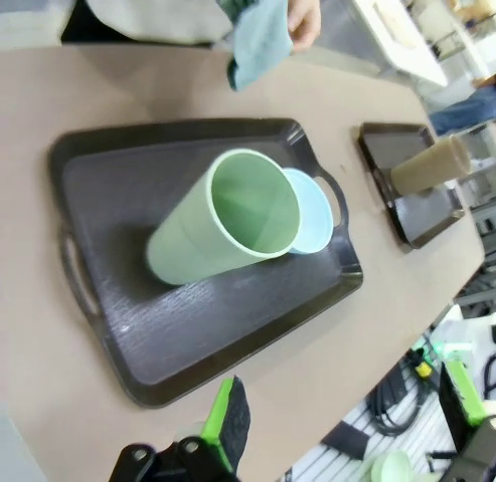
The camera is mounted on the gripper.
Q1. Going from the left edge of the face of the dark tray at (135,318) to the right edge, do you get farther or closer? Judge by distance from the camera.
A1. Farther.

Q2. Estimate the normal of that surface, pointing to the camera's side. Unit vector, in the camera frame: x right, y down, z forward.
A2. (0.55, -0.29, -0.78)

